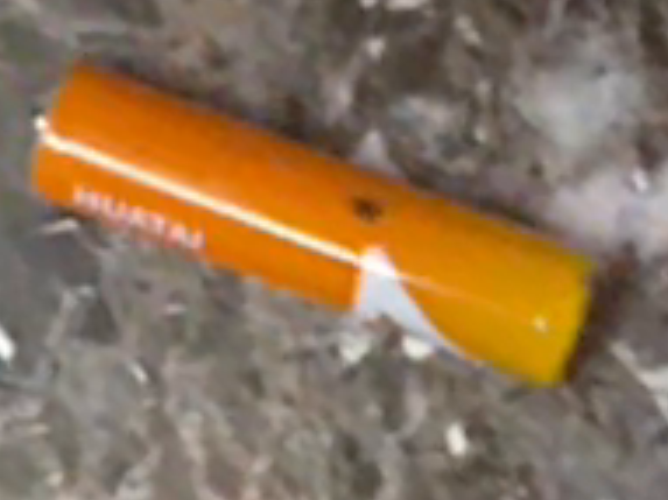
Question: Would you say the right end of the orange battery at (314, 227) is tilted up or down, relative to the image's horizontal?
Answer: Down

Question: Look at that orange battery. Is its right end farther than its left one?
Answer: No

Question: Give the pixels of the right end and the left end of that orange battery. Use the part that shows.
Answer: (584, 328) and (41, 124)

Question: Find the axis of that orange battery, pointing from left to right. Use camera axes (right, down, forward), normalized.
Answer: x=0.93, y=0.33, z=-0.15

